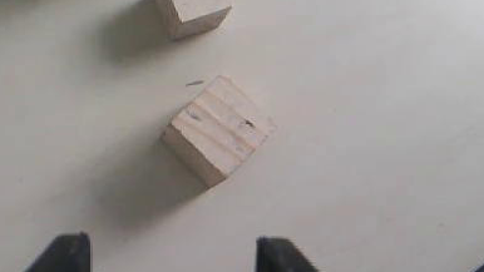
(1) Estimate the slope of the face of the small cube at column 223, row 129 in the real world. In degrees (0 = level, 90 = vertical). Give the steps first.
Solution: Normal (right, down, forward): [0.27, -0.21, -0.94]
Up: [0.26, -0.20, -0.94]
Result: 1 degree.
